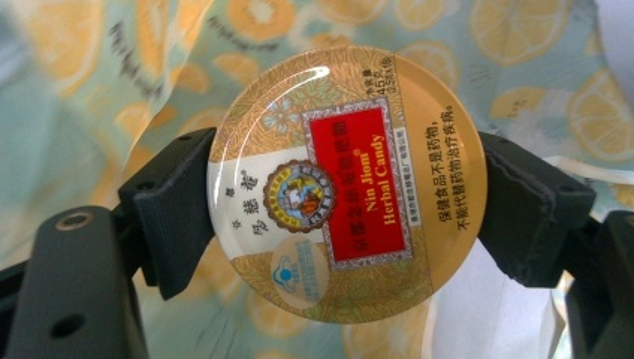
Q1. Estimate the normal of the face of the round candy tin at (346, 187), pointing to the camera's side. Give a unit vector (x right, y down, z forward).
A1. (-0.01, 0.12, -0.99)

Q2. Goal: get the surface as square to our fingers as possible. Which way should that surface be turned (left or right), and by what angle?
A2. turn it right by 1°

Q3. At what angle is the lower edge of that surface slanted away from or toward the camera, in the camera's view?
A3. away by 8°

